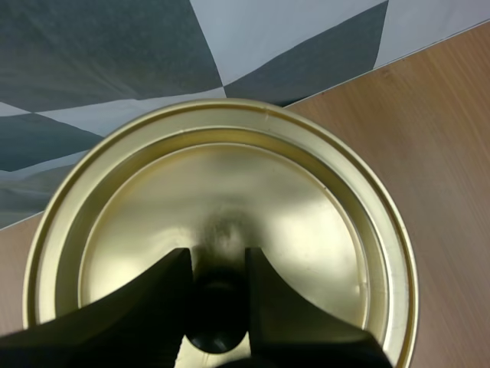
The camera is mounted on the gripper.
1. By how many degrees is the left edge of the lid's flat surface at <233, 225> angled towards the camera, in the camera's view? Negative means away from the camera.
-4
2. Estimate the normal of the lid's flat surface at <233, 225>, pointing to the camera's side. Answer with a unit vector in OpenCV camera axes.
(-0.03, -0.13, -0.99)
